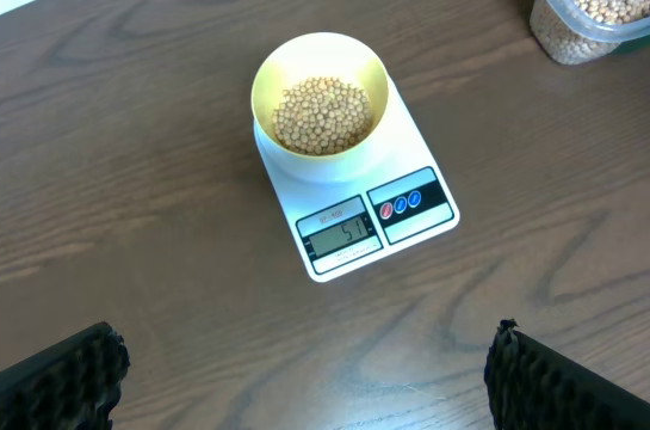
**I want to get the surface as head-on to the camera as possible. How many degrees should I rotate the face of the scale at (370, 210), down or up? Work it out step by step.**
Normal (right, down, forward): x=-0.01, y=-0.17, z=-0.99
Result: Turn it 10 deg down

